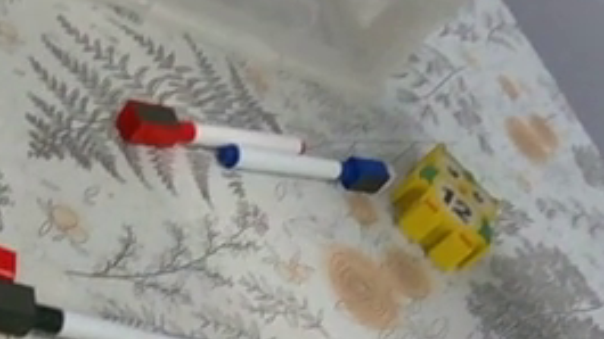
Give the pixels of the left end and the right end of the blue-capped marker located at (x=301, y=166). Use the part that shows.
(x=215, y=154) and (x=388, y=179)
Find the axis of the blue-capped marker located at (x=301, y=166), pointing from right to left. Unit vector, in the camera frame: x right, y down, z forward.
[-0.71, -0.10, -0.70]
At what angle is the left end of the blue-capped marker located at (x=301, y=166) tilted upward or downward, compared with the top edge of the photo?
8° up
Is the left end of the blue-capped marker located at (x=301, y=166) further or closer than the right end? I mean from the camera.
closer
